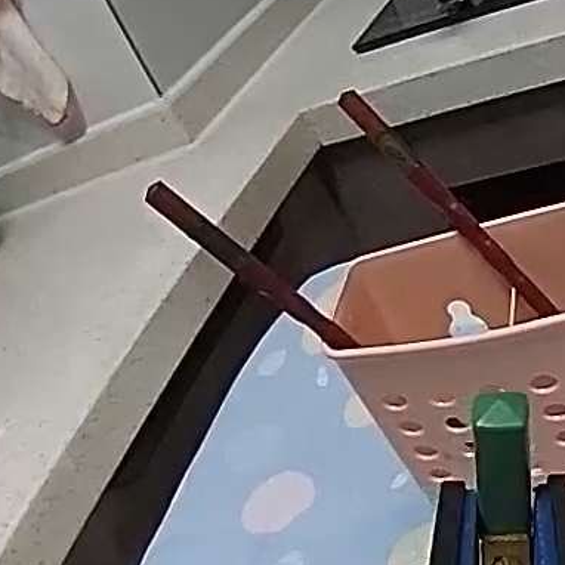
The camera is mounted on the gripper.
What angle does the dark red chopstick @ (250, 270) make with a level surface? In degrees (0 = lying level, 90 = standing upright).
69°.
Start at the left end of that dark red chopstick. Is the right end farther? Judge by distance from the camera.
Yes.
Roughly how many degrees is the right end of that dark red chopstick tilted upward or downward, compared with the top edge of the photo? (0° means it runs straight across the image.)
38° downward.
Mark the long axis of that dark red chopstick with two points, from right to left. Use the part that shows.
(354, 351) and (148, 187)
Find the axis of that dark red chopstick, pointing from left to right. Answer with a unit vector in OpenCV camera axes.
[0.75, 0.59, 0.29]
